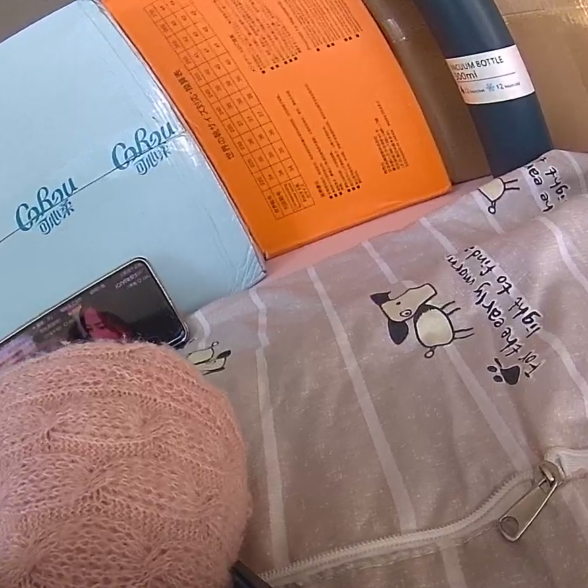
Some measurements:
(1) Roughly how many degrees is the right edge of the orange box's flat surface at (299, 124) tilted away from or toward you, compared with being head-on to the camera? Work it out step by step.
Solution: Normal (right, down, forward): (0.02, 0.36, -0.93)
Result: 3 degrees away
